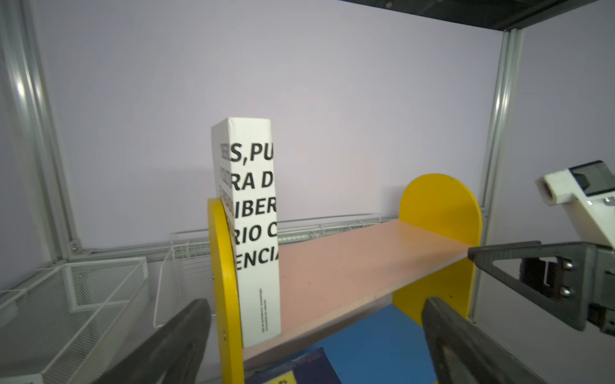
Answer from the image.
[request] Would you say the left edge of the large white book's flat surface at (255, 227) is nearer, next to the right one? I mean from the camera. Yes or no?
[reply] yes
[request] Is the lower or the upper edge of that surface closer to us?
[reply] upper
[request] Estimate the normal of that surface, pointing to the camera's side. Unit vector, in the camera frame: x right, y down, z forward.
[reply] (0.46, 0.19, -0.87)
